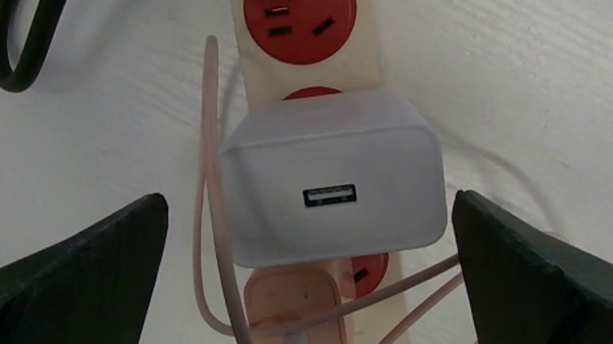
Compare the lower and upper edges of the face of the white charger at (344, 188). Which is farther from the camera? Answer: The lower edge
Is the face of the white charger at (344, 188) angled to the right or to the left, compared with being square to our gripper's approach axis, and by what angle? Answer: 2 deg to the left
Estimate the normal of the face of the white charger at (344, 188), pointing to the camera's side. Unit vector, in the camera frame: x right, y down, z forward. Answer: [-0.07, 0.31, -0.95]
